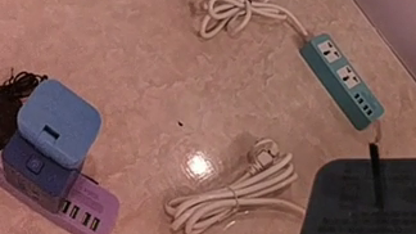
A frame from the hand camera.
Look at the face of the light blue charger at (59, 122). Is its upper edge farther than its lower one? yes
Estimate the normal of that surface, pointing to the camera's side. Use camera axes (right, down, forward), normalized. [0.36, -0.42, -0.84]
